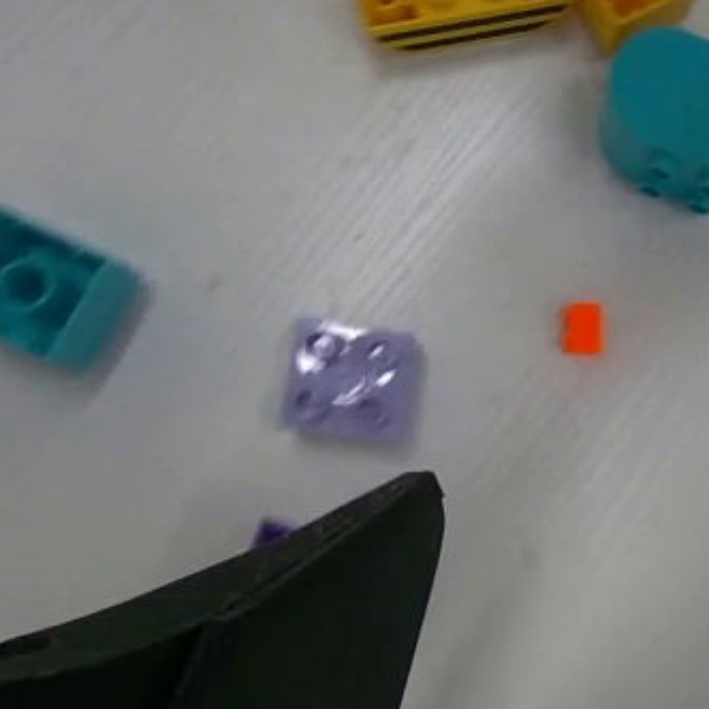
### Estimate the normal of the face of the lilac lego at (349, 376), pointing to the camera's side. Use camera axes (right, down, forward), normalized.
(-0.11, -0.14, -0.98)

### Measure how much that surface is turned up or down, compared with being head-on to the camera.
7° up

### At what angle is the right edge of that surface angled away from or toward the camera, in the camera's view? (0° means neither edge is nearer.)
7° toward the camera

